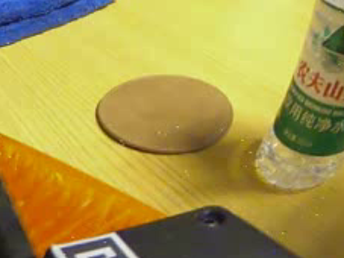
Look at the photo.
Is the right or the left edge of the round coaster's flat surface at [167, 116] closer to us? The left edge.
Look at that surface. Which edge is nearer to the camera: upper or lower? The lower edge.
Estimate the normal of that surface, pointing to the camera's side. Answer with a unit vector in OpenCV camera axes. [0.21, -0.73, -0.65]
